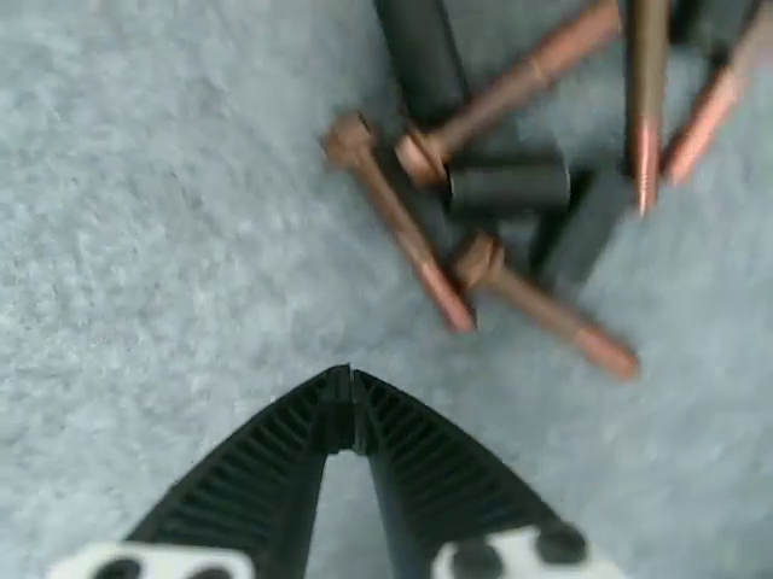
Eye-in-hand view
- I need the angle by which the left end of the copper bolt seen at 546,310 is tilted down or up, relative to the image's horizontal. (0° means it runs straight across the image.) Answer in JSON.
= {"direction": "up", "degrees": 35}
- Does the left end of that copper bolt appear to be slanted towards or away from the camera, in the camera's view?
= Towards
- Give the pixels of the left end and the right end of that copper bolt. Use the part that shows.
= 463,253 and 637,373
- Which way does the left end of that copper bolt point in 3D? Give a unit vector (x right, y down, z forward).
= x=-0.81, y=-0.52, z=-0.27
